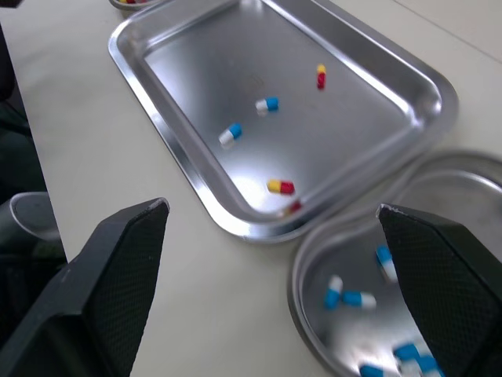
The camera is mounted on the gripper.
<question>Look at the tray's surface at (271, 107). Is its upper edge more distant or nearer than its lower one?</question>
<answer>more distant</answer>
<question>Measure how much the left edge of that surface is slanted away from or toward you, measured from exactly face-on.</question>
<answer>7 deg away</answer>
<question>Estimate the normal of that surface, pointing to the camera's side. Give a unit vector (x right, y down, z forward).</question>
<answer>x=-0.15, y=-0.47, z=-0.87</answer>
